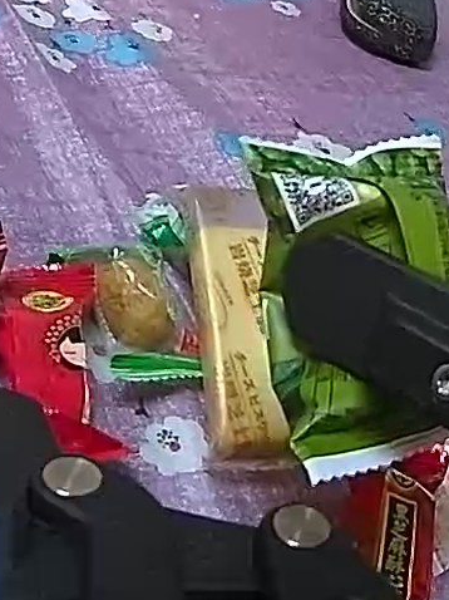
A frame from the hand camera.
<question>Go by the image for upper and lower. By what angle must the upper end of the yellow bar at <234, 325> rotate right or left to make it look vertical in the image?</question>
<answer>turn it 5° right</answer>
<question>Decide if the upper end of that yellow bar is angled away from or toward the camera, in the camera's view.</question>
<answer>away</answer>
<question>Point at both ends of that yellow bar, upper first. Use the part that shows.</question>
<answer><215, 181> and <243, 470></answer>
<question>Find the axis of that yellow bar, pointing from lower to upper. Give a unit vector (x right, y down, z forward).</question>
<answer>x=-0.12, y=-0.90, z=0.41</answer>
